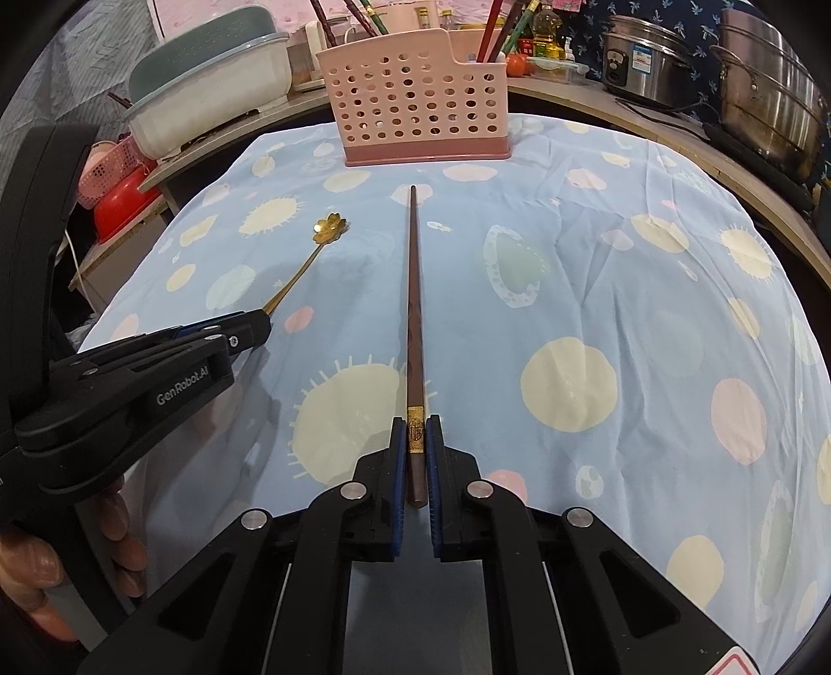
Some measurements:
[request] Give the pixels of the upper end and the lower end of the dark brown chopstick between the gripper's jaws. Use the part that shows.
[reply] (412, 185) and (417, 508)
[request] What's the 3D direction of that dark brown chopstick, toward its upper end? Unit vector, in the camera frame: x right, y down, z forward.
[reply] [-0.01, -0.76, 0.65]
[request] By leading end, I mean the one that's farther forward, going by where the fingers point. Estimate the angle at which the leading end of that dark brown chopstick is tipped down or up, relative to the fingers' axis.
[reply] 37 degrees up
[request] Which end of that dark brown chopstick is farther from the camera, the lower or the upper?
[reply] upper
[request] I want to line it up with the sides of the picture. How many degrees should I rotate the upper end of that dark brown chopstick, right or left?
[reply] turn it 1 degree right
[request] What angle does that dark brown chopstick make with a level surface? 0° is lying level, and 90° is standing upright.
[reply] 2 degrees
